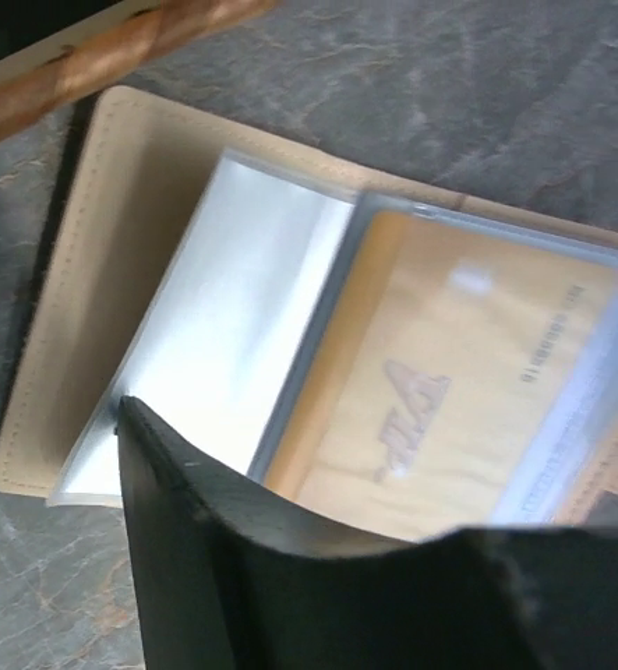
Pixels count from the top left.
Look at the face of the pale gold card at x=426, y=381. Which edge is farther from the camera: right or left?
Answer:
right
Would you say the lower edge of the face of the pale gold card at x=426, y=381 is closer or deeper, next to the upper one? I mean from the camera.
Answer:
deeper
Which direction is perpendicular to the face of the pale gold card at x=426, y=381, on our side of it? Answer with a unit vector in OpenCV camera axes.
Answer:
x=0.29, y=0.24, z=-0.93
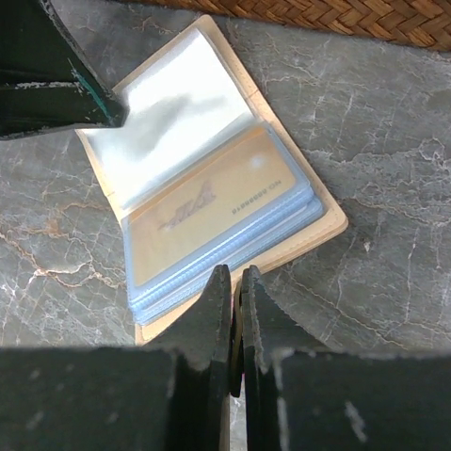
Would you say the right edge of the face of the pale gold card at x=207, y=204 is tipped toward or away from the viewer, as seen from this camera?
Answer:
toward
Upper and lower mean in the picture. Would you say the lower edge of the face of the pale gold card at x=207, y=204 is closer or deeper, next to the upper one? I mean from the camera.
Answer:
closer
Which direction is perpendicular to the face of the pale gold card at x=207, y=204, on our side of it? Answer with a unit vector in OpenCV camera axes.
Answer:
x=-0.52, y=-0.51, z=-0.69
